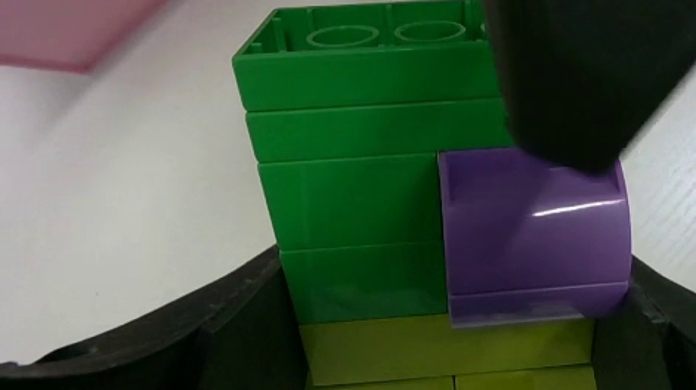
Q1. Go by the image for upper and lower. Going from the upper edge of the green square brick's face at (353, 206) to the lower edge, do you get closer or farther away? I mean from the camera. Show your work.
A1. Normal (right, down, forward): [-0.12, 0.52, -0.84]
Result: farther away

